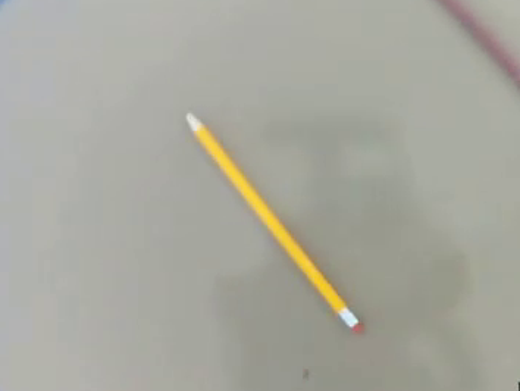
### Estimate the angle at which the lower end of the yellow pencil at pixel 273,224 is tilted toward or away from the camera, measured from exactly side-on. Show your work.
Ends: lower 360,332; upper 187,114
Axis, upper to lower (right, down, forward): x=0.62, y=0.78, z=-0.12
Result: 4° toward

